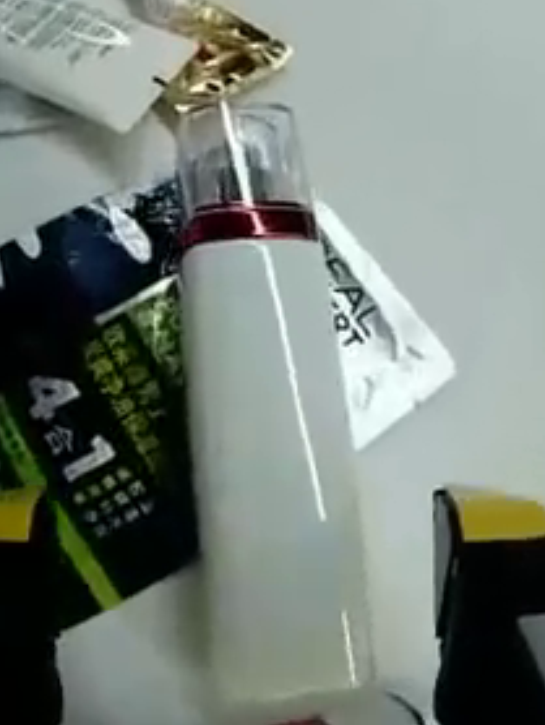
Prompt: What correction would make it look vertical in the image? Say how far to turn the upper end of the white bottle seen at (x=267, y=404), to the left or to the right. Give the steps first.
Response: Ends: upper (x=234, y=103); lower (x=298, y=699)
Result: turn it to the right by 6 degrees

